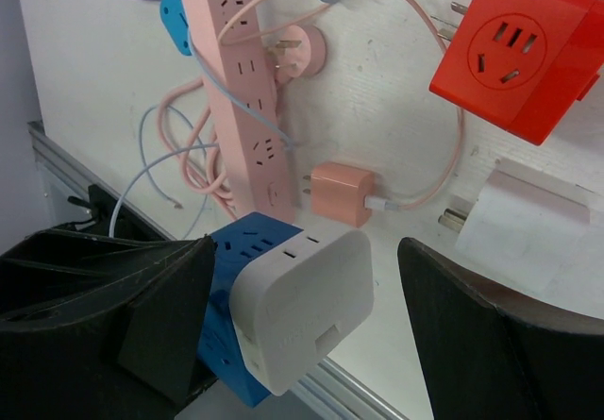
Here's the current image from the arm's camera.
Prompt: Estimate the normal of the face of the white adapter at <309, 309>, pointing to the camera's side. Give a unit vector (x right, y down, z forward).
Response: [0.67, 0.22, -0.71]

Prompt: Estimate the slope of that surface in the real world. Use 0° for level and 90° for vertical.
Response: 78 degrees

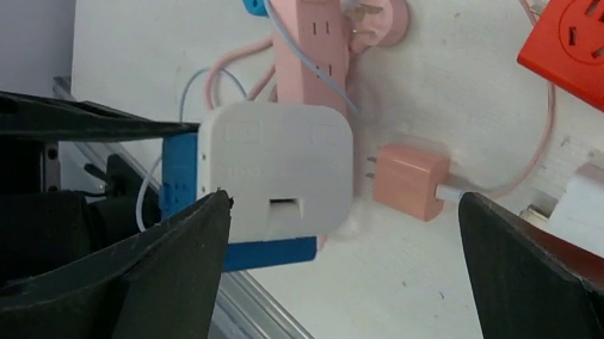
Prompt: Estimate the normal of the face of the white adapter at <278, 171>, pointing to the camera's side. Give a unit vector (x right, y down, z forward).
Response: [0.42, 0.01, -0.91]

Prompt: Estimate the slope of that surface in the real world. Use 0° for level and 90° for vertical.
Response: 70 degrees

